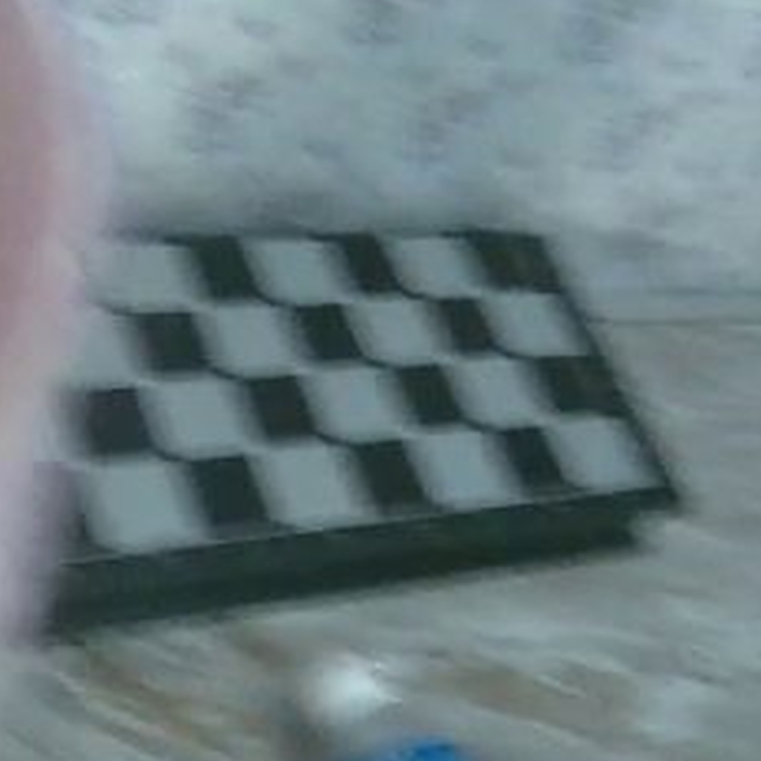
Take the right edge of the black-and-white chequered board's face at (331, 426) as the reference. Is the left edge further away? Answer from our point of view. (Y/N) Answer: N
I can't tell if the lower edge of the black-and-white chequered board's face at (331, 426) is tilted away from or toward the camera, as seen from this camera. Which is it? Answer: toward the camera
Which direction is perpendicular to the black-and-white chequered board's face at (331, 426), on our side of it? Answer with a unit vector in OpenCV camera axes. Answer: x=0.39, y=-0.60, z=-0.69
